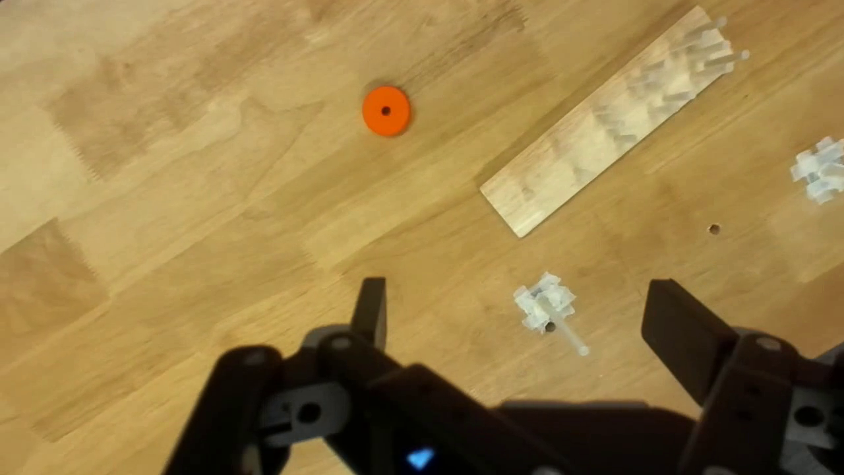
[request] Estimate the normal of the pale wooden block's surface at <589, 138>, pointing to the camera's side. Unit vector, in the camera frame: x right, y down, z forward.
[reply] x=0.02, y=0.16, z=-0.99
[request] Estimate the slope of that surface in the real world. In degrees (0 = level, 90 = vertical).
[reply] 1°.
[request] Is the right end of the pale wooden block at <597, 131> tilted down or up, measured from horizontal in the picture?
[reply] Up.
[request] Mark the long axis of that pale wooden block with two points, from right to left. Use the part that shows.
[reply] <722, 30> and <497, 213>
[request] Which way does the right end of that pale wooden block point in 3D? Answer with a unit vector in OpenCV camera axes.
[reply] x=0.77, y=-0.63, z=-0.09
